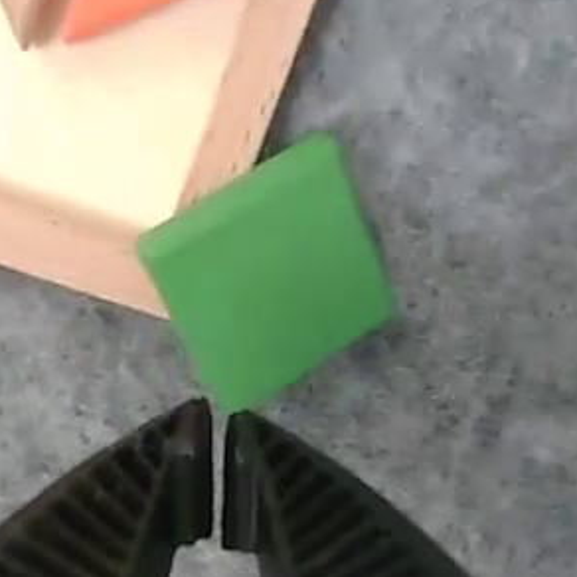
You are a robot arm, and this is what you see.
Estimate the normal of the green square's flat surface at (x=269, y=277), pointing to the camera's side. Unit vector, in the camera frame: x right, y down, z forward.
(0.28, 0.24, -0.93)

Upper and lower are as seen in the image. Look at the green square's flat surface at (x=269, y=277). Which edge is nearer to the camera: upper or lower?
Upper.

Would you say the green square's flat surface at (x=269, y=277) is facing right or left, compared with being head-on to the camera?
Right.

